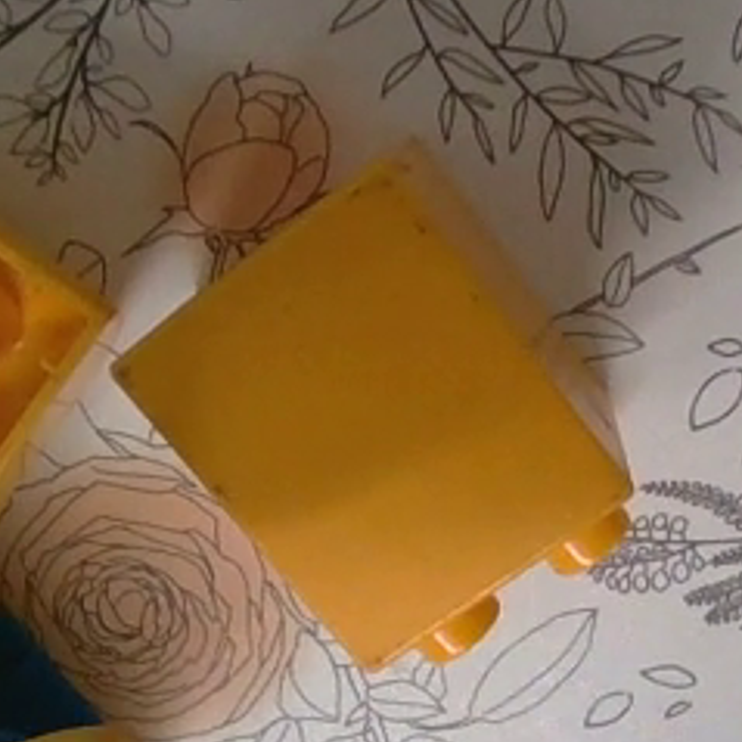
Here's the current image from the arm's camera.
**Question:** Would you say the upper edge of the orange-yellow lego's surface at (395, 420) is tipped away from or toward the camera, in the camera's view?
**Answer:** Toward

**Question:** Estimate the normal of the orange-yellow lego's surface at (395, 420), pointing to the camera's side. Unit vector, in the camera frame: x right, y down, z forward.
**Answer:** x=-0.12, y=0.27, z=-0.96

